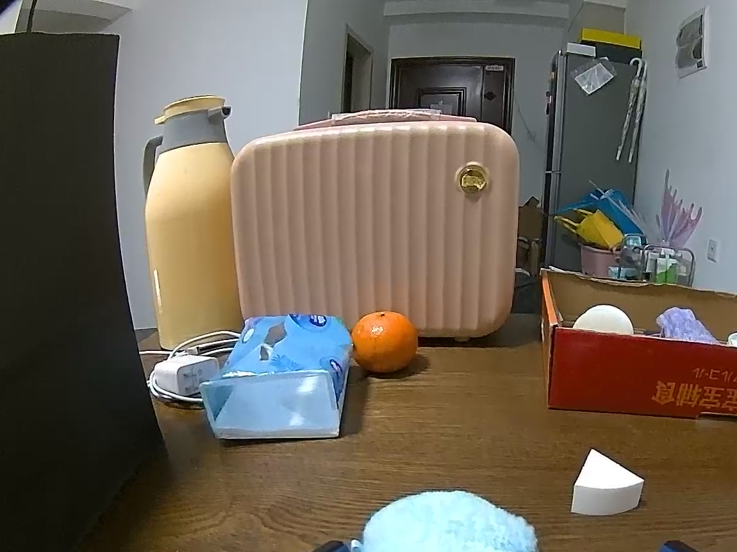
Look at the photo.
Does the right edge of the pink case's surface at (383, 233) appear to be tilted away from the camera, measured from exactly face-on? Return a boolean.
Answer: False
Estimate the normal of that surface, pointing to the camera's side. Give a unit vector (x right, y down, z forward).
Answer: (-0.19, 0.21, -0.96)
